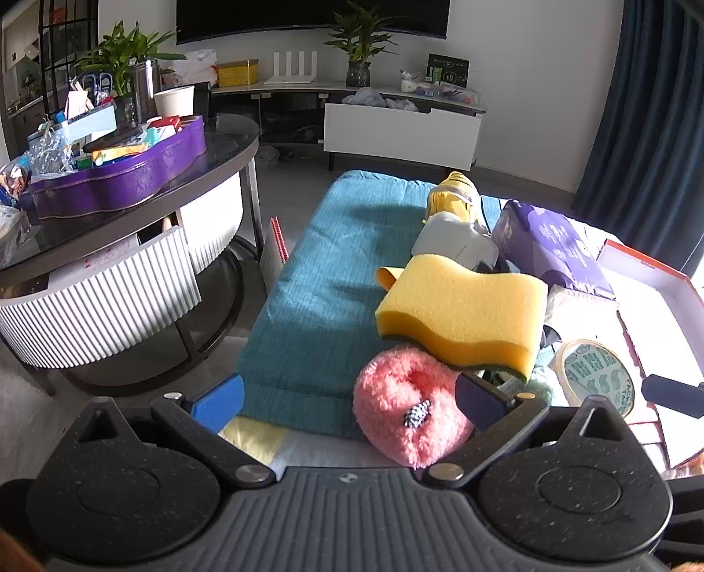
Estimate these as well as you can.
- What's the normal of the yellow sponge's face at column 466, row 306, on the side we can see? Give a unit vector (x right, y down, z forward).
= [-0.22, -0.68, -0.70]
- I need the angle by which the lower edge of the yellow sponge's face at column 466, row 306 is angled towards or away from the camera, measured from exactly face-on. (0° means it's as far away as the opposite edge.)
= Towards by 40 degrees
